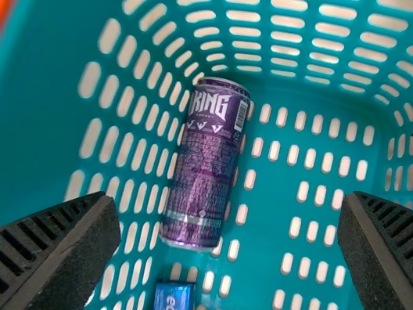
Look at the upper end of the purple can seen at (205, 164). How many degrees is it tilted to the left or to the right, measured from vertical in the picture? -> to the right by 12°
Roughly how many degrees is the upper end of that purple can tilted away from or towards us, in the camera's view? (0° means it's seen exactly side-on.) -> away from us by 2°
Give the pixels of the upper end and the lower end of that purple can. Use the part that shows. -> (224, 78) and (187, 249)
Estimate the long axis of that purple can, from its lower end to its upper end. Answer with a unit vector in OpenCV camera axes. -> x=0.21, y=-0.97, z=0.06
